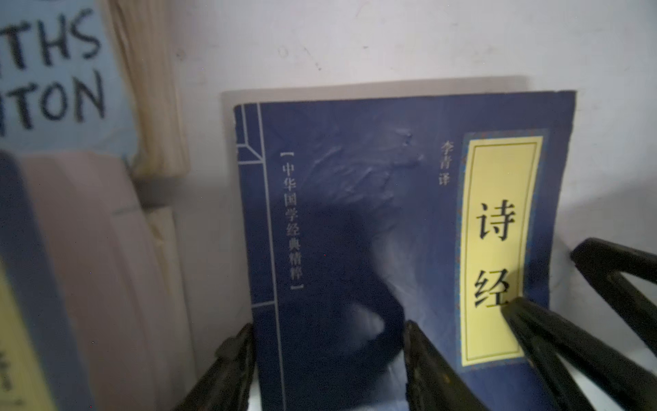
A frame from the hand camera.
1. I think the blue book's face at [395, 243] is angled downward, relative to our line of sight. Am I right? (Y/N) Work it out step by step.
Normal (right, down, forward): [0.15, 0.13, -0.98]
Result: Y
